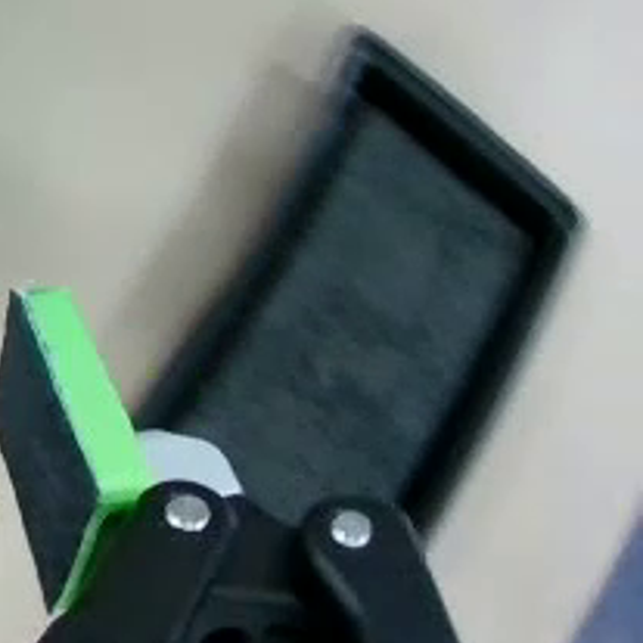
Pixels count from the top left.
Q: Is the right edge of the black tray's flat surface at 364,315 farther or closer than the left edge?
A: farther
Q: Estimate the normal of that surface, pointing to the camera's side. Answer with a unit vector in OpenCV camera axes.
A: x=0.43, y=-0.04, z=-0.90
